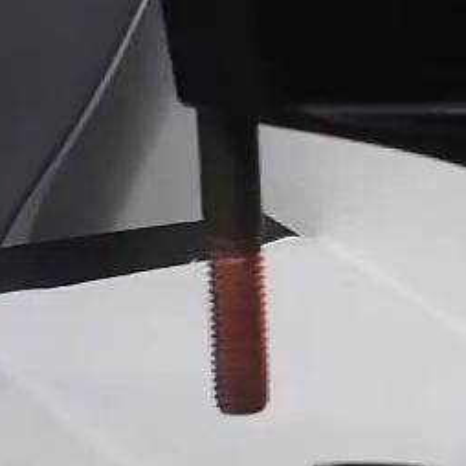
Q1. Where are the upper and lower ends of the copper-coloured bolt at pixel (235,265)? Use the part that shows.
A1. (227,110) and (243,414)

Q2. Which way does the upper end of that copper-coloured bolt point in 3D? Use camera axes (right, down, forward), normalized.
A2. [-0.04, -1.00, -0.04]

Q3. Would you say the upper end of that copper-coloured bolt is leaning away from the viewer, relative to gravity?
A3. yes

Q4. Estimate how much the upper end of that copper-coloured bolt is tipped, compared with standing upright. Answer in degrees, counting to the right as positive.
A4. -19

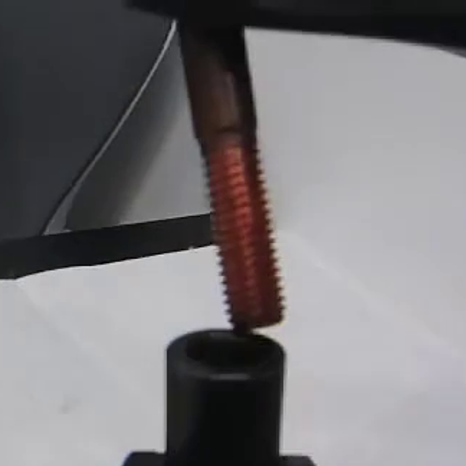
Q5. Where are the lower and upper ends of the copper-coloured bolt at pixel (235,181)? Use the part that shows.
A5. (257,327) and (211,20)

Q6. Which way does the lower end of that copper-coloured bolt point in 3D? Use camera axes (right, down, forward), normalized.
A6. [0.15, 0.99, 0.00]

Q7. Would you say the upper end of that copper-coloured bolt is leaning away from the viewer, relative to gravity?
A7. yes

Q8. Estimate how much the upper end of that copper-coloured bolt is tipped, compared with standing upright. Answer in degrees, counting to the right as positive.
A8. -31

